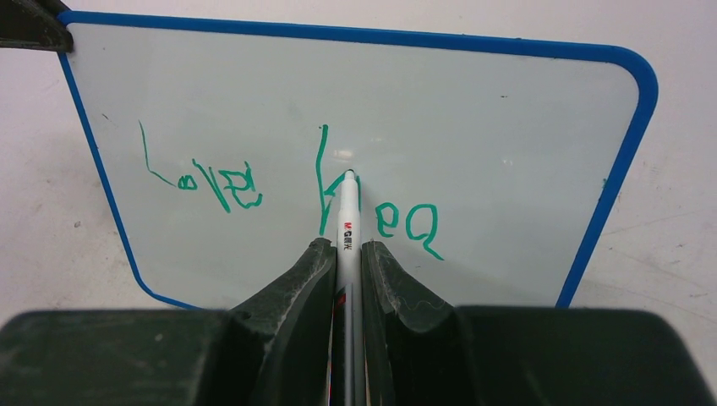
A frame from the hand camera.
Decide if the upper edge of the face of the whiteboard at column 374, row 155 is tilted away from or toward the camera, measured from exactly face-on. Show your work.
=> Normal (right, down, forward): (-0.30, 0.47, -0.83)
Result: toward the camera
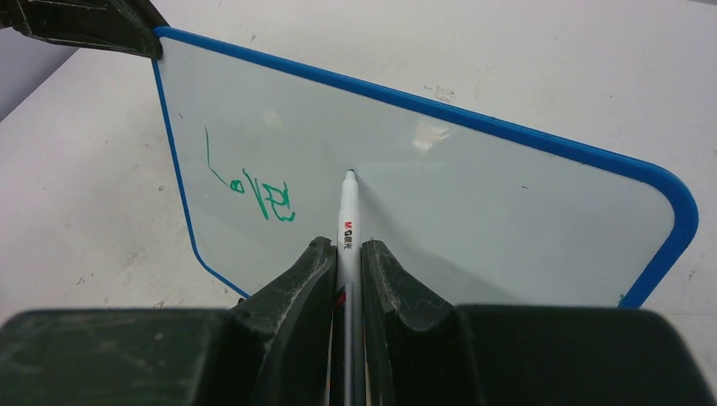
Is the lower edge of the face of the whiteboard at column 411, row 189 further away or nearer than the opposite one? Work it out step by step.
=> Normal (right, down, forward): (-0.57, 0.43, -0.71)
Result: further away
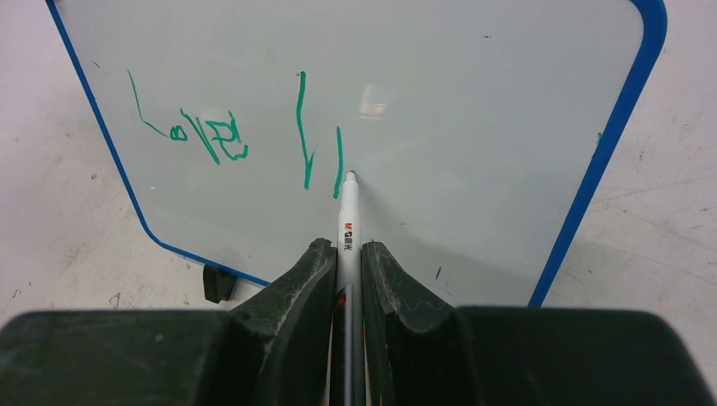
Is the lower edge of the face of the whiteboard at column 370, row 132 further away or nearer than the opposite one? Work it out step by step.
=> Normal (right, down, forward): (-0.39, 0.55, -0.74)
Result: further away
